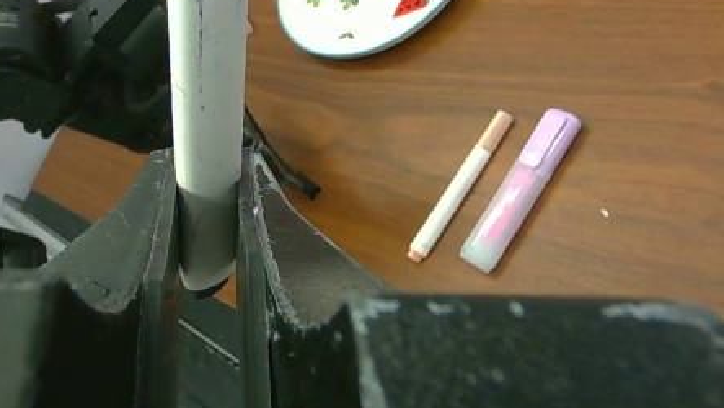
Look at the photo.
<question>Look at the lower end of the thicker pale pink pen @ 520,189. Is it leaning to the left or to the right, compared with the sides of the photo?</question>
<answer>To the left.</answer>
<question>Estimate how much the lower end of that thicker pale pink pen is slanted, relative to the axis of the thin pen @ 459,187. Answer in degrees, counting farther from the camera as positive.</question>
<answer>2</answer>
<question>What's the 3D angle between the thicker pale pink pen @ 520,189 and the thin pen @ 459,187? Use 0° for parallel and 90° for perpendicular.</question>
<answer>2 degrees.</answer>
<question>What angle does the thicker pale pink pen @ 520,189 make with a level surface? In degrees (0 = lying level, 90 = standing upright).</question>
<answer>3 degrees.</answer>
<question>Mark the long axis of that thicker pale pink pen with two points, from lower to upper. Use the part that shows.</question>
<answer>473,266 and 567,111</answer>
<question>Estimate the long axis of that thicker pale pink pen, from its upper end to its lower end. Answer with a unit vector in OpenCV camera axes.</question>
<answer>x=-0.53, y=0.85, z=0.06</answer>
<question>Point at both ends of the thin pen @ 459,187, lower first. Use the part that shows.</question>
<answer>412,260 and 506,113</answer>
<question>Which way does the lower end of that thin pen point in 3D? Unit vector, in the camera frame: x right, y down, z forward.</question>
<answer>x=-0.54, y=0.84, z=0.03</answer>
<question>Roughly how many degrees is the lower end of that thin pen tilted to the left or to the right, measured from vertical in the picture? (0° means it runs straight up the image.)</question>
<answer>To the left by 33 degrees.</answer>
